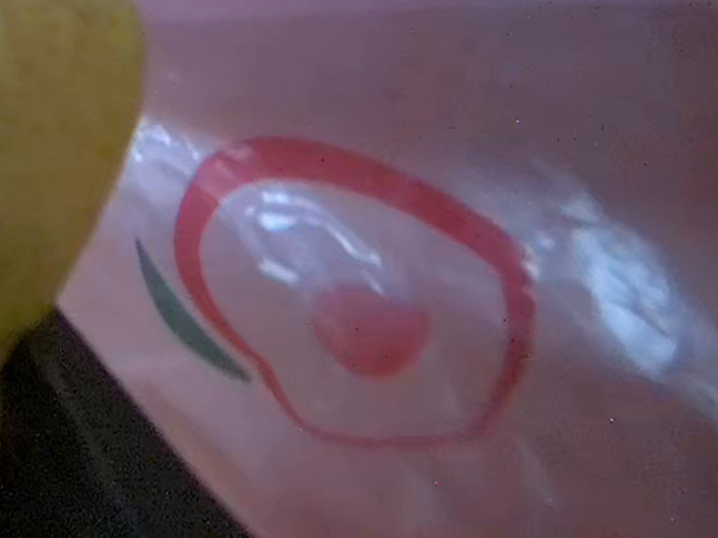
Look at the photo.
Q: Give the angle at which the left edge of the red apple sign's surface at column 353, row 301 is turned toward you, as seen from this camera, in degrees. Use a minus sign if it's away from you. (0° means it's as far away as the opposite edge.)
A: -7
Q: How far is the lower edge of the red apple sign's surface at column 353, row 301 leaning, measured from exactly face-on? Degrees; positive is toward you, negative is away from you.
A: -11
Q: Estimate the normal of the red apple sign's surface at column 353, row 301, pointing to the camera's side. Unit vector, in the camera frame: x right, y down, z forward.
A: (-0.11, 0.17, -0.98)
